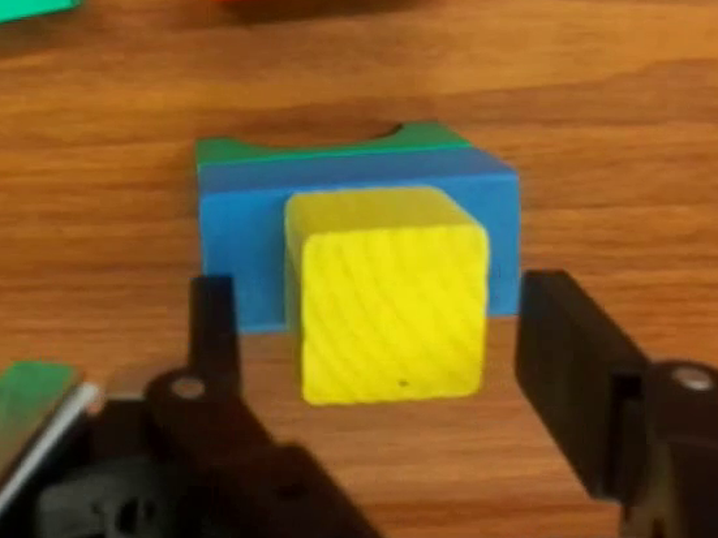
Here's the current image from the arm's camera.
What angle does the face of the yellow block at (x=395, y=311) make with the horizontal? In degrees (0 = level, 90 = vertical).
1 degree

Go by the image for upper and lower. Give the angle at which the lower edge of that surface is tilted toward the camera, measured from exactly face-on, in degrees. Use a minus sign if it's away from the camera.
-21

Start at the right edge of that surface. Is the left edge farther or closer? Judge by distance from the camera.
Closer

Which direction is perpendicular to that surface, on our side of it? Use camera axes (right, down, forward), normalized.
[0.16, 0.31, -0.94]

